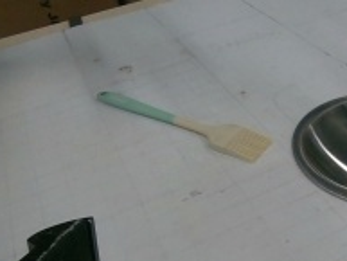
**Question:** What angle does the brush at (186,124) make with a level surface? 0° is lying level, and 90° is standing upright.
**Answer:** 0°.

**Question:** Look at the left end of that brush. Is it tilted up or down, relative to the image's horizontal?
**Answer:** Up.

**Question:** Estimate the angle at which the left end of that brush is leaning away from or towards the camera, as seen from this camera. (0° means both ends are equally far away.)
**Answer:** Away by 41°.

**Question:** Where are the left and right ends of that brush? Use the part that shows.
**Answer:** (98,93) and (267,152)

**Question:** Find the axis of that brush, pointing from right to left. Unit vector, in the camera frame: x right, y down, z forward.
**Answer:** [-0.72, -0.25, 0.64]

